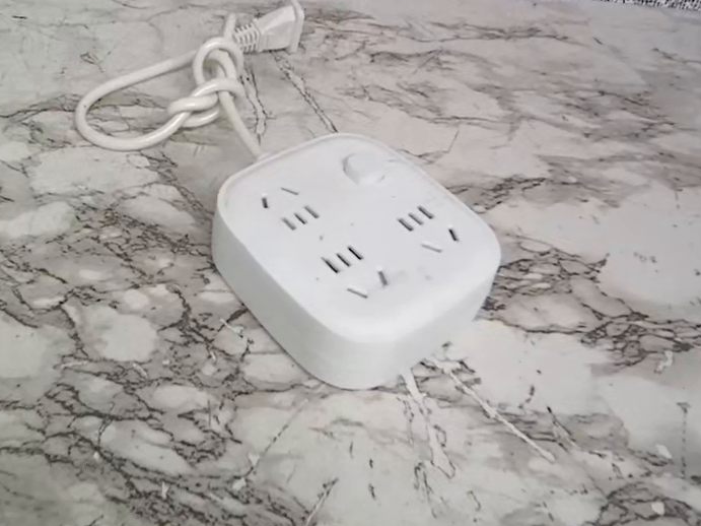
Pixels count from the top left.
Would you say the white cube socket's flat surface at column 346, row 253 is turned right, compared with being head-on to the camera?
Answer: yes
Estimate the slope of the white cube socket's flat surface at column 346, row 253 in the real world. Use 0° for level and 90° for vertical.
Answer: 0°
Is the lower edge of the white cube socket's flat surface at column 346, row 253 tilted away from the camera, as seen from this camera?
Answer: no
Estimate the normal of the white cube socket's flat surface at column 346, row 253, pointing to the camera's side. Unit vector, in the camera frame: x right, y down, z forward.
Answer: x=0.22, y=-0.69, z=-0.69
